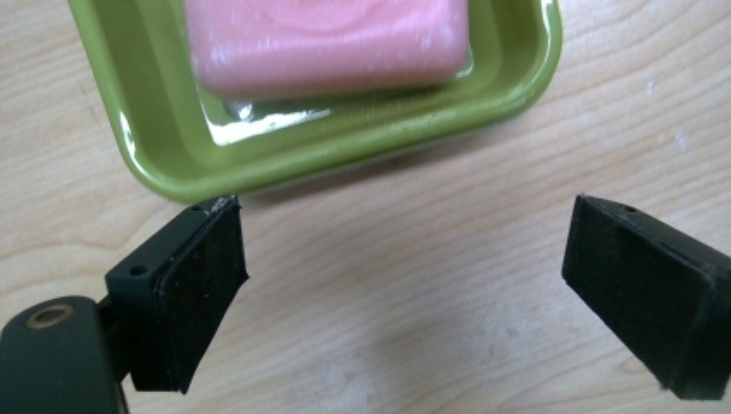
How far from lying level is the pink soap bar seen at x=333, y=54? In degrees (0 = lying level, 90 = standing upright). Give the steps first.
Ends: right x=468, y=49; left x=192, y=60
Axis, left to right (right, down, forward): x=1.00, y=-0.04, z=-0.01
Up: x=-0.03, y=0.11, z=-0.99
Result: 2 degrees
